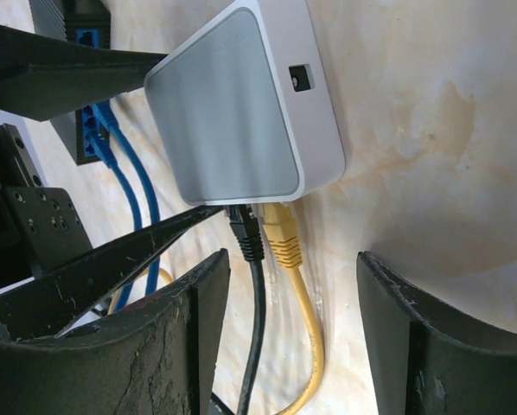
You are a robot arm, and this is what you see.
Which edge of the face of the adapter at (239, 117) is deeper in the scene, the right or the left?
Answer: the left edge
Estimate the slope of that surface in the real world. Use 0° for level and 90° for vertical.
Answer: 1 deg
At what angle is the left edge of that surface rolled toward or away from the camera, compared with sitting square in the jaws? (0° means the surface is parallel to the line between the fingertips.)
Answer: 44 deg away from the camera
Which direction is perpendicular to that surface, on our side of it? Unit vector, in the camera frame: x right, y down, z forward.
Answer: (-0.77, 0.33, -0.55)
